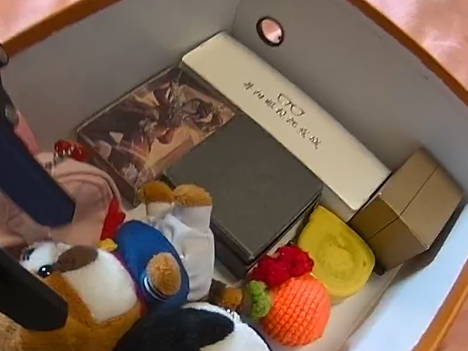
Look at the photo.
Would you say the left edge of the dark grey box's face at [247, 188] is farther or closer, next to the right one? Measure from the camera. Closer.
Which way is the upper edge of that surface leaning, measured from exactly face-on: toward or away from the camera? Away from the camera.
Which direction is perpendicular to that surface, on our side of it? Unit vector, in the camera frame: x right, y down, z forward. x=0.24, y=-0.50, z=-0.83
